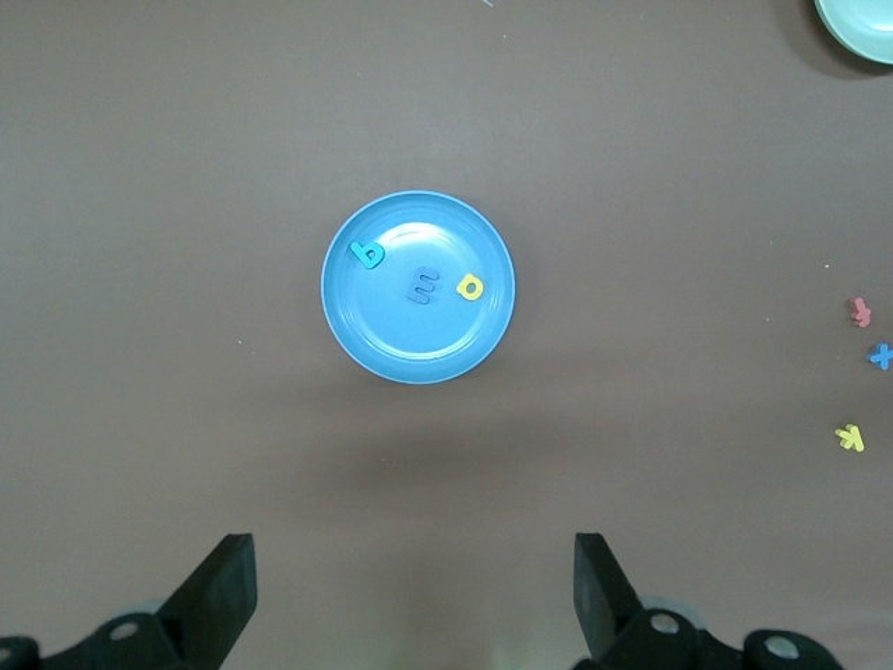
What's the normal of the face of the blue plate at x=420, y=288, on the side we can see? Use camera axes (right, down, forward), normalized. (0.02, 0.15, -0.99)
